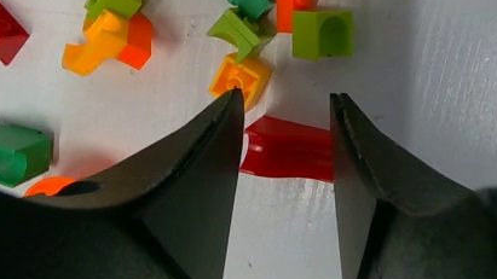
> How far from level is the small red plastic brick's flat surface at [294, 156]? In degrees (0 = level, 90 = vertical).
21°
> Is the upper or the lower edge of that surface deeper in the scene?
Lower
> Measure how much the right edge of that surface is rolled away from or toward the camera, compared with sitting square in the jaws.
Away by 5°
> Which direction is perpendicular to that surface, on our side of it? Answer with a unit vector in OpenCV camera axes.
x=-0.03, y=0.16, z=-0.99
